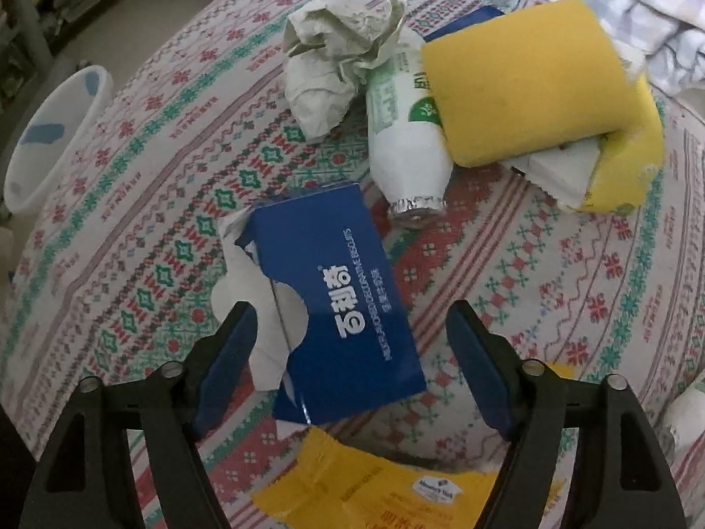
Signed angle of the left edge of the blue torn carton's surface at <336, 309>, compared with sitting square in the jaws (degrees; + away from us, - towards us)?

0

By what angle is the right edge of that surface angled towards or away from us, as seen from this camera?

towards by 2 deg

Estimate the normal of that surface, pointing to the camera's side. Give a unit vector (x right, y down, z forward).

x=0.01, y=-0.24, z=-0.97

